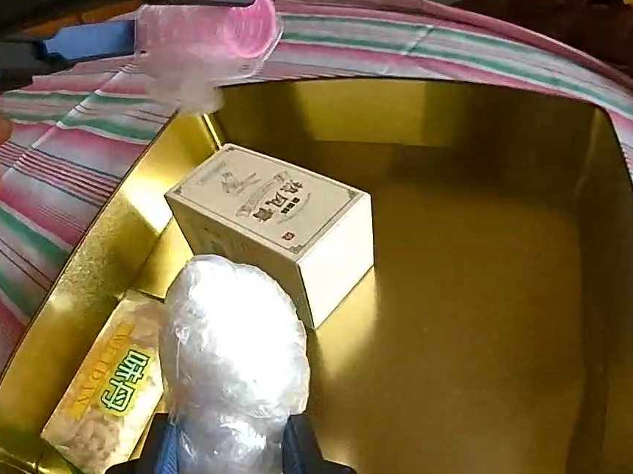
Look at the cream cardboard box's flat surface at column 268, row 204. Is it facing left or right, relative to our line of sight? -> Left.
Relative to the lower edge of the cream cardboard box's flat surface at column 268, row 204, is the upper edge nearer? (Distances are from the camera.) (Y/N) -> N
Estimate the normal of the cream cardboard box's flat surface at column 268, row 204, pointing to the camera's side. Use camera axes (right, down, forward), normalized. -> [-0.18, -0.66, -0.73]
